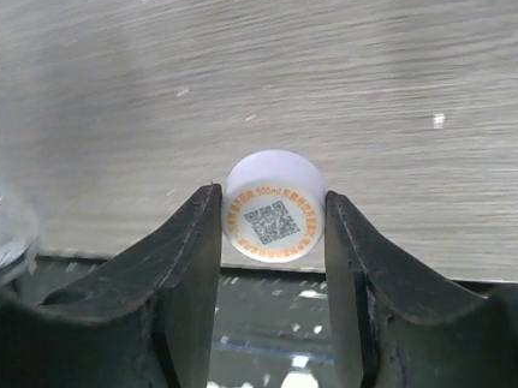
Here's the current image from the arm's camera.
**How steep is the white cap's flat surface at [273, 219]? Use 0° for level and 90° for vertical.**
21°.

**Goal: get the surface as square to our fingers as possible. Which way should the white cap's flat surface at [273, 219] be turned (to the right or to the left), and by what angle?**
Turn it 5° to the right.

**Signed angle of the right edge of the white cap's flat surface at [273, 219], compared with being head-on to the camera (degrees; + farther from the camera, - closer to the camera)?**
-6

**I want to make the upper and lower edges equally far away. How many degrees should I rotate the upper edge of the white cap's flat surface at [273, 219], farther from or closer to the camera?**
Turn it 31° farther from the camera.

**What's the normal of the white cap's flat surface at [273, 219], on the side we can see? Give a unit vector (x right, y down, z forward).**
x=-0.12, y=0.47, z=-0.88

